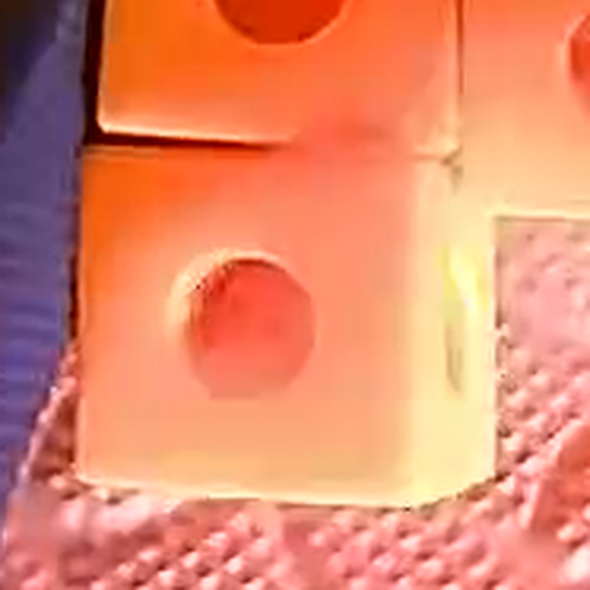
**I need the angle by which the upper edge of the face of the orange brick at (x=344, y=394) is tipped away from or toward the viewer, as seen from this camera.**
23 degrees toward the viewer

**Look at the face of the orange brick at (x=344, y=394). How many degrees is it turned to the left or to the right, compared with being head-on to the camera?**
9 degrees to the left

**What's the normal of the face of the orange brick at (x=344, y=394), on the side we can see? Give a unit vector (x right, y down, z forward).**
x=-0.17, y=0.34, z=-0.93

